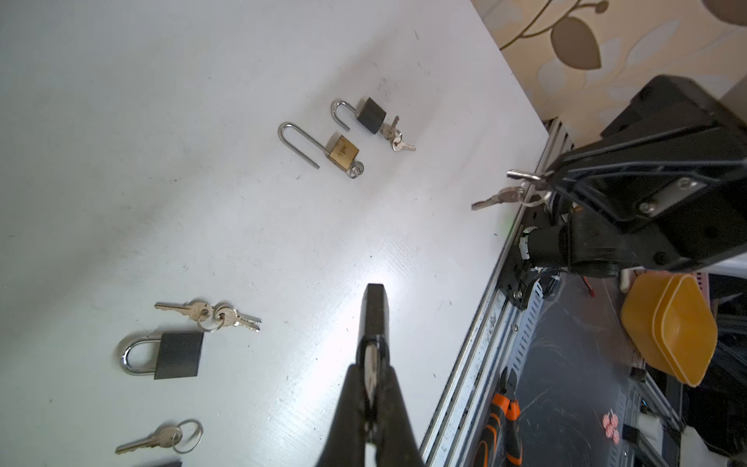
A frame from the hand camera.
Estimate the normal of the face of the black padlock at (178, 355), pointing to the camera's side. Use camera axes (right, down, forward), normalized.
[0.50, -0.11, -0.86]
